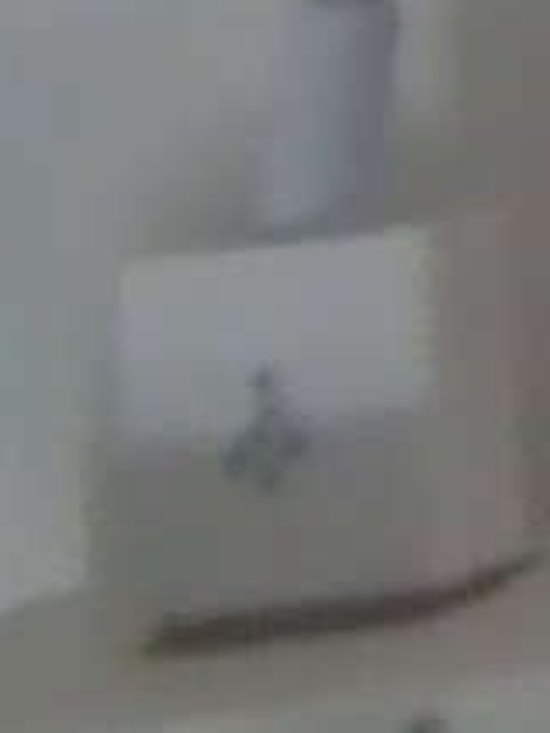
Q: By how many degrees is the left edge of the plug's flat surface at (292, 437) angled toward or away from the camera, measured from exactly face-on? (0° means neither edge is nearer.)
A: away by 40°
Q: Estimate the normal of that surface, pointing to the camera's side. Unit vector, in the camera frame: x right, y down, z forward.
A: (-0.64, 0.09, -0.76)
